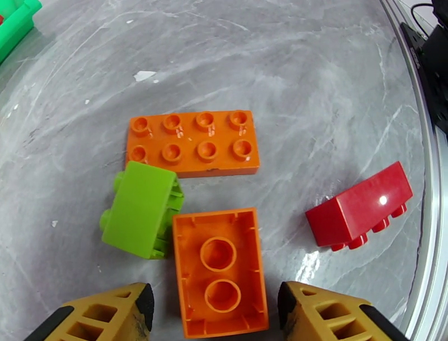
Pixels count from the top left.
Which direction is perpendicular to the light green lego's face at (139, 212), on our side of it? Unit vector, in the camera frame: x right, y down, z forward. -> [0.06, -0.32, -0.94]
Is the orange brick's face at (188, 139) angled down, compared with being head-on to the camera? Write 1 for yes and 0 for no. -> 0
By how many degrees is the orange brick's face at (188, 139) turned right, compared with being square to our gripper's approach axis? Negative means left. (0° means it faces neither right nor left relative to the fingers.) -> 2
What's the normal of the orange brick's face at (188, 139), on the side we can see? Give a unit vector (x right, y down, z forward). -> [0.06, -0.34, -0.94]
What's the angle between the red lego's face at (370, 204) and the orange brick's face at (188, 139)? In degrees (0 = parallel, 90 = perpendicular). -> 2 degrees
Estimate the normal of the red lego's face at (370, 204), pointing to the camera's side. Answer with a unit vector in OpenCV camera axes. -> [0.03, -0.35, -0.94]
